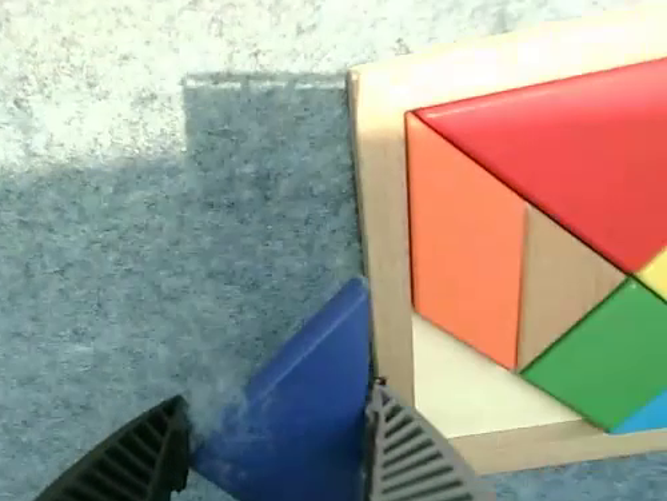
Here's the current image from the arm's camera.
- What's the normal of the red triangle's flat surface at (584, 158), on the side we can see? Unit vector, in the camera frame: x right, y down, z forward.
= (0.12, 0.40, -0.91)
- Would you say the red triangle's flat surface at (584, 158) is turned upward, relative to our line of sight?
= No.
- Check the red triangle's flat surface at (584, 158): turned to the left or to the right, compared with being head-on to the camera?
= To the right.
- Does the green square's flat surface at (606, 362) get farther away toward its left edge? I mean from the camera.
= No.
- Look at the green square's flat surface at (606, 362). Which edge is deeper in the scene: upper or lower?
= The lower edge.
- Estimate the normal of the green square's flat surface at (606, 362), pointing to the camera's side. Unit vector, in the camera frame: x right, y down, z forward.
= (0.11, 0.43, -0.90)
